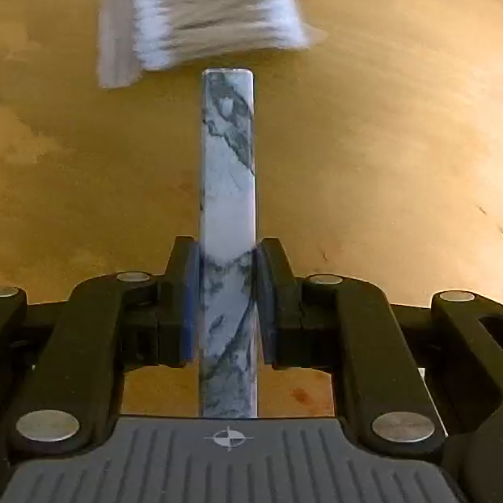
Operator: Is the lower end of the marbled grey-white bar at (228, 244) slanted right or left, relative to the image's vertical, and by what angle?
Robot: 0 degrees
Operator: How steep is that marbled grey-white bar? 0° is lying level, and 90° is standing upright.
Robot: 1 degree
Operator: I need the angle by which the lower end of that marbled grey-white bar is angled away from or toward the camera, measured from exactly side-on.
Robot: 16 degrees toward
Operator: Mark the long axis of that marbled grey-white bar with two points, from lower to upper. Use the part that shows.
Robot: (228, 418) and (228, 69)
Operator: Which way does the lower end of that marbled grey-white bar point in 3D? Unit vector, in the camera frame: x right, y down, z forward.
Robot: x=0.01, y=0.97, z=-0.24
